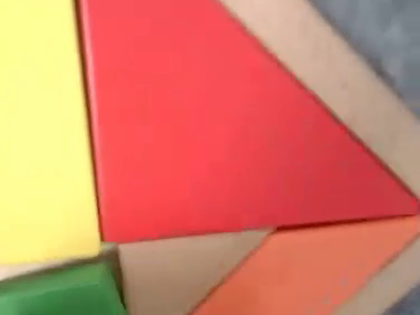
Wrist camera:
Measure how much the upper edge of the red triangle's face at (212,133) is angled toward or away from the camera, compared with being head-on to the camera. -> 10° toward the camera
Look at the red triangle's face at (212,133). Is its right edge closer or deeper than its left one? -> deeper
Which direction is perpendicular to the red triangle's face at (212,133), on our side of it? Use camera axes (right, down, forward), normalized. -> [0.26, 0.21, -0.94]
